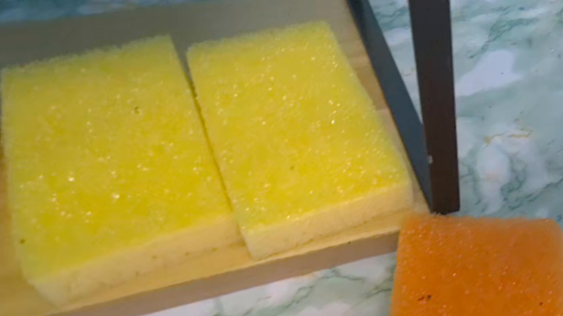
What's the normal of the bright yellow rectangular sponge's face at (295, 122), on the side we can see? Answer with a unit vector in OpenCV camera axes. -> [-0.26, -0.75, -0.61]
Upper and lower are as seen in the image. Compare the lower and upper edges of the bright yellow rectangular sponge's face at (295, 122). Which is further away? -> Upper.
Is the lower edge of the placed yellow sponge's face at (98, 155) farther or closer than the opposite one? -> Closer.
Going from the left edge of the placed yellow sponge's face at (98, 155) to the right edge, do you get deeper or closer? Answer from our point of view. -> Closer.
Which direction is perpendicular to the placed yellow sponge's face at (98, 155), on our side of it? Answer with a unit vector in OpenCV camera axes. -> [-0.26, -0.74, -0.62]
